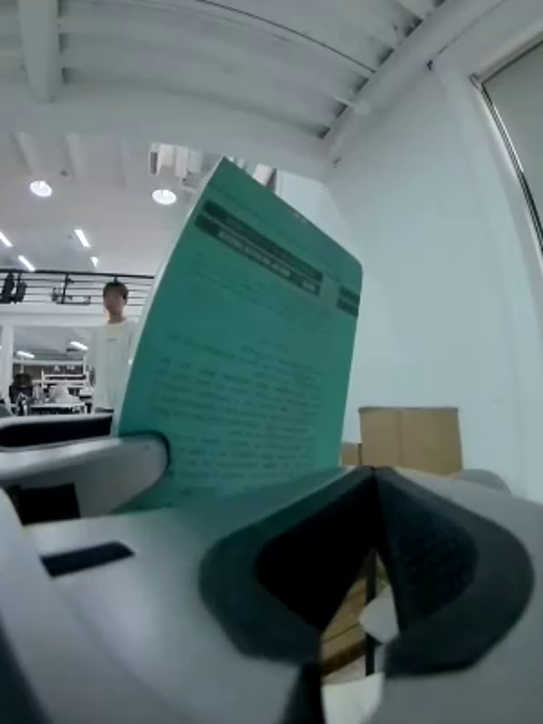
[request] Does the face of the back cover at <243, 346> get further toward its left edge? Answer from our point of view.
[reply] No.
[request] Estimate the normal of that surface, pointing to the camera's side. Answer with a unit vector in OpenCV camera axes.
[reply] x=0.42, y=-0.01, z=-0.91
